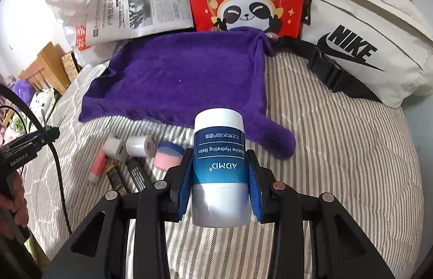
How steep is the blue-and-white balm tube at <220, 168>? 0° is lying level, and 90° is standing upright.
10 degrees
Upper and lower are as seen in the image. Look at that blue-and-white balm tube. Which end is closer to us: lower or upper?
Lower
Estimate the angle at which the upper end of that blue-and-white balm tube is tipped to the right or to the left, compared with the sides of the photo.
Left by 2 degrees
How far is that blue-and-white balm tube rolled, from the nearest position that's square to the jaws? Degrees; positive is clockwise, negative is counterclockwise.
-3
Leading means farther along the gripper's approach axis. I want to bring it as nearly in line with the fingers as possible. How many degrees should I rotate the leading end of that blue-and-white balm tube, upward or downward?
Turn it down by 46 degrees
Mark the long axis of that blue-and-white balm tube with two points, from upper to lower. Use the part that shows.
<217, 108> and <222, 227>
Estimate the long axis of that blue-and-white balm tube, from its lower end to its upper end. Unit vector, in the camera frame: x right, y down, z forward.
(-0.03, -0.95, 0.33)
